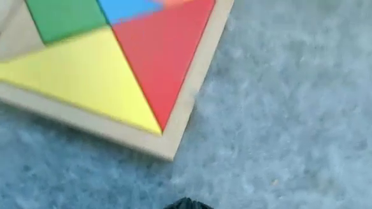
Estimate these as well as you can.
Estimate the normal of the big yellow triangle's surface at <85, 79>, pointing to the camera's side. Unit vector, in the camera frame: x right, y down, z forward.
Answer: x=0.04, y=-0.38, z=-0.93
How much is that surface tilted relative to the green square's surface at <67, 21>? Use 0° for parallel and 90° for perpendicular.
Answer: 1 deg
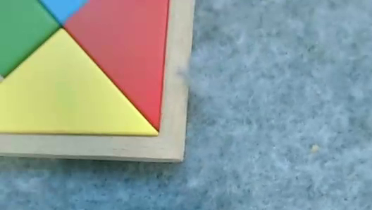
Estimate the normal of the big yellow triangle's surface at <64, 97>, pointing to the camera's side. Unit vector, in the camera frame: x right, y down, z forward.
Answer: x=-0.21, y=-0.32, z=-0.92
